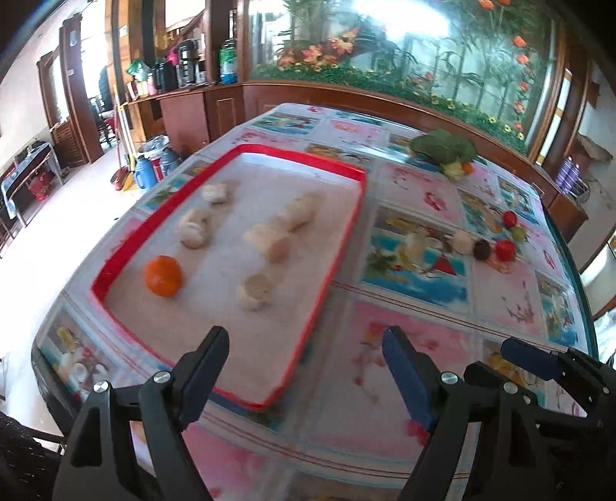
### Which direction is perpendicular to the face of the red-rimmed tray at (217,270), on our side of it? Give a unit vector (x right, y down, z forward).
x=0.09, y=-0.65, z=-0.75

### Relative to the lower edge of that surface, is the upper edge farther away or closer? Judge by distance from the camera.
Farther away.

